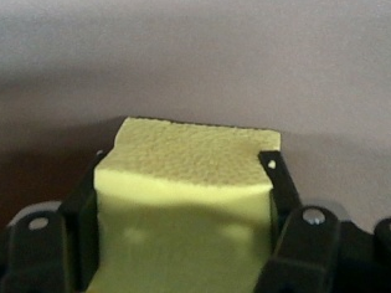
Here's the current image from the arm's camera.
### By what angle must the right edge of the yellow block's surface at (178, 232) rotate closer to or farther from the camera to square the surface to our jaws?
turn it 5 degrees farther from the camera

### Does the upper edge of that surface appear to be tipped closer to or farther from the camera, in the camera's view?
closer

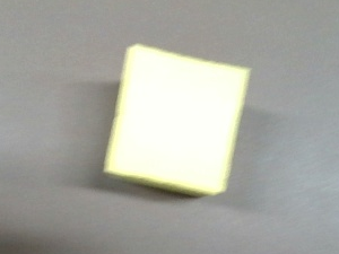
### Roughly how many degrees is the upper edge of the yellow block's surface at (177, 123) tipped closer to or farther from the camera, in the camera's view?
10 degrees farther

